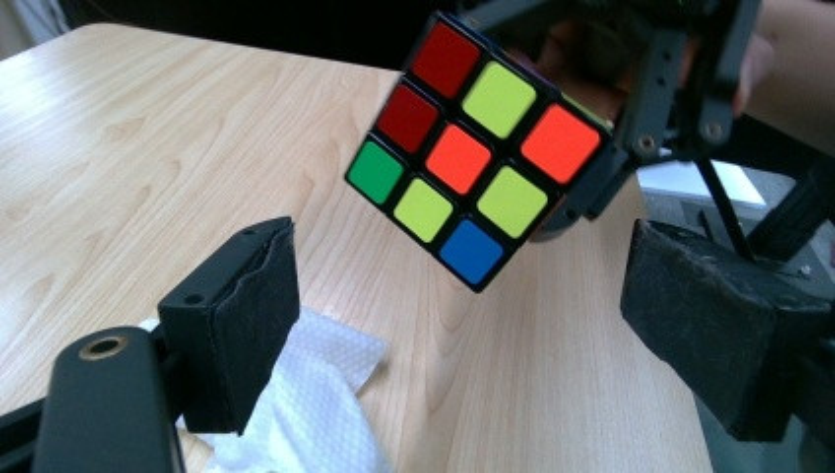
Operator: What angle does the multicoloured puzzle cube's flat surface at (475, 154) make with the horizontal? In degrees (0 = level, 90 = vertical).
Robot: 64 deg
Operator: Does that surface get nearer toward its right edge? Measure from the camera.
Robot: yes
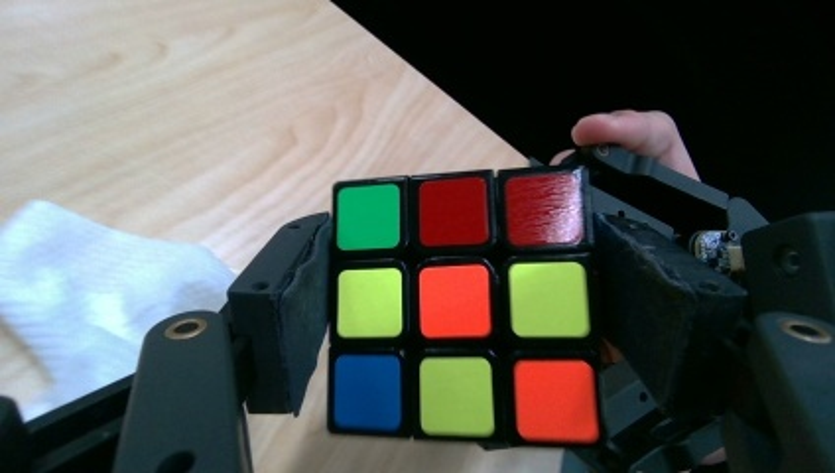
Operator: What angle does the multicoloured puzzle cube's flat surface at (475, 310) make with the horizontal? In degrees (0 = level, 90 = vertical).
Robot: 48 deg
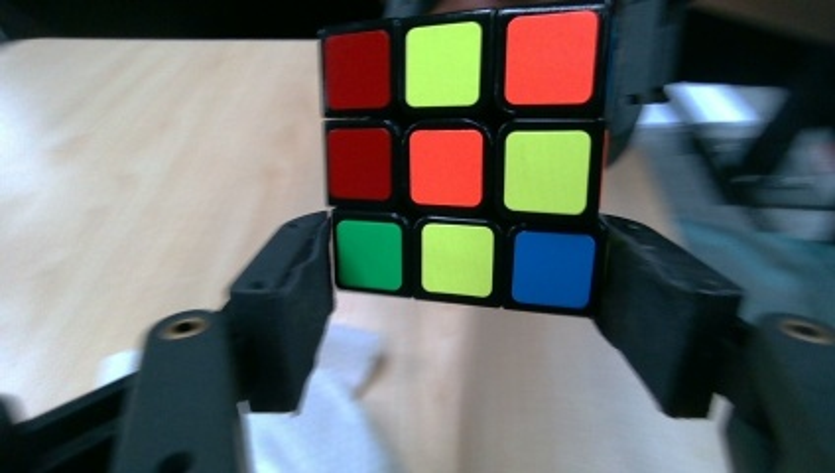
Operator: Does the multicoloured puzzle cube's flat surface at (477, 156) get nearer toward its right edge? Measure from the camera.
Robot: yes
